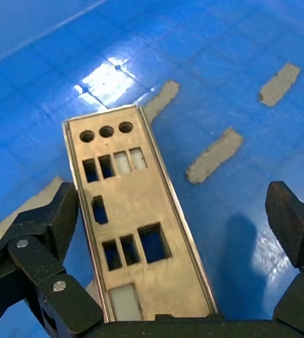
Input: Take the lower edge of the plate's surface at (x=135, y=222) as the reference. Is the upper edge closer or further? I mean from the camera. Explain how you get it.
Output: Normal (right, down, forward): [0.04, -0.49, -0.87]
Result: further
